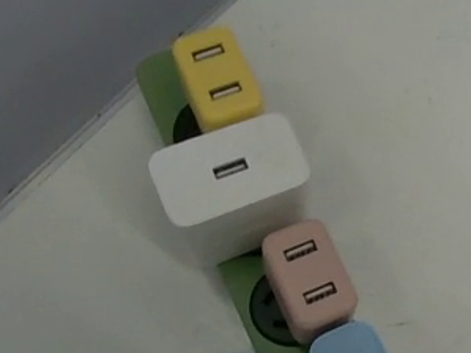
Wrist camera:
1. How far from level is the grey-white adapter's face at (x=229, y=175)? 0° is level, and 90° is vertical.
0°.
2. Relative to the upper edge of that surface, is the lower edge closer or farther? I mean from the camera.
Closer.
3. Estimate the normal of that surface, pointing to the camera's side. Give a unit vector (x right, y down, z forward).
[-0.10, -0.40, -0.91]
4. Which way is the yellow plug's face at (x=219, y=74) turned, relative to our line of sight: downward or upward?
Up.
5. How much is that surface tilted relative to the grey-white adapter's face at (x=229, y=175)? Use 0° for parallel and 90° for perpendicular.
3°.
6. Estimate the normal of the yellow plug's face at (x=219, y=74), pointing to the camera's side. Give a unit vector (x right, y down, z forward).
[-0.15, -0.43, -0.89]
